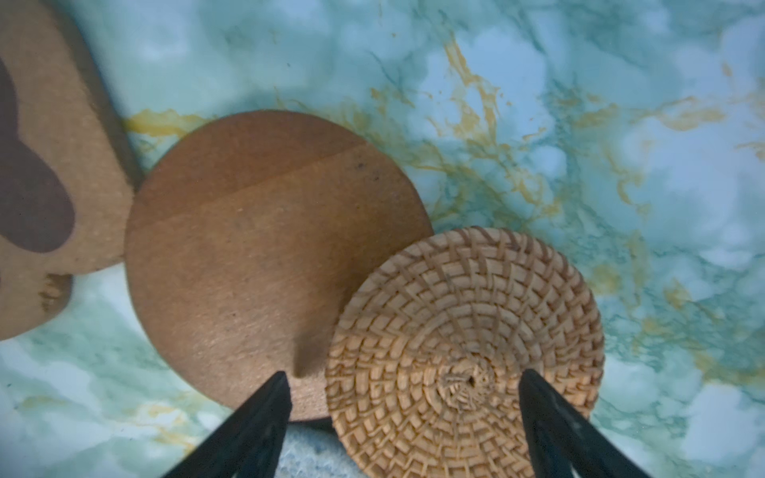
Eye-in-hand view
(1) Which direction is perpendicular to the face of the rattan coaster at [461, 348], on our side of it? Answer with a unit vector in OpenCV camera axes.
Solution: [0.03, 0.19, -0.98]
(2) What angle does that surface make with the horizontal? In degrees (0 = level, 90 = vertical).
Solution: 1 degree
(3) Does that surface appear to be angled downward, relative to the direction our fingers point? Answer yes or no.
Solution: No
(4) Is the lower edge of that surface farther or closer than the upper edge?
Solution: Farther
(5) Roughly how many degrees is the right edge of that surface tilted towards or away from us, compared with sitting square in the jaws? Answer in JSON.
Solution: {"direction": "away", "degrees": 5}
